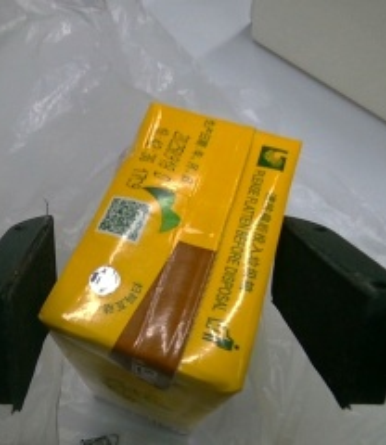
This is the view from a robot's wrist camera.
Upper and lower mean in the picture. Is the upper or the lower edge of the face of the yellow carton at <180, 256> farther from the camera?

upper

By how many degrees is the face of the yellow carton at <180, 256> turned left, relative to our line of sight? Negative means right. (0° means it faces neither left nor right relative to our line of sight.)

-5

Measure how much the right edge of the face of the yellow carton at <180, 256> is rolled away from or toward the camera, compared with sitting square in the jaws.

toward by 2°

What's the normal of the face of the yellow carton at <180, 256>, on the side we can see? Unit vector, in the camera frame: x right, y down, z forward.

(0.11, -0.49, -0.87)

